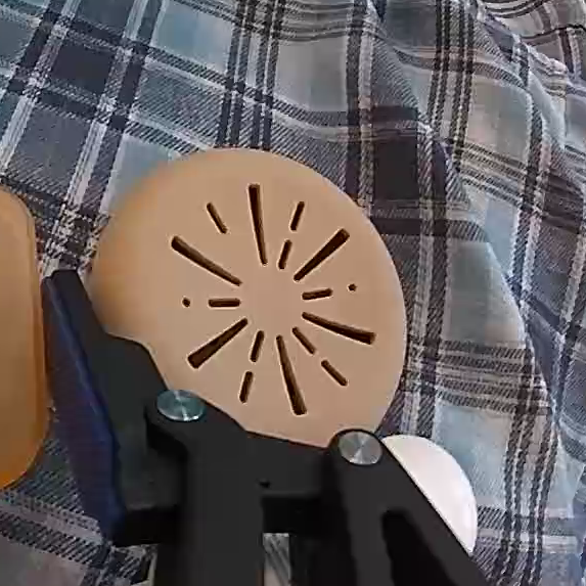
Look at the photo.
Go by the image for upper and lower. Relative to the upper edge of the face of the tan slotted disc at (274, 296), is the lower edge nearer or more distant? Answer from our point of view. Nearer
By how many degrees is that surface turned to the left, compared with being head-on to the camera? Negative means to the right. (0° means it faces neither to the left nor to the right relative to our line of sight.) -21
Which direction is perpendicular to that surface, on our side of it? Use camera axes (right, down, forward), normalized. [0.33, -0.51, -0.80]
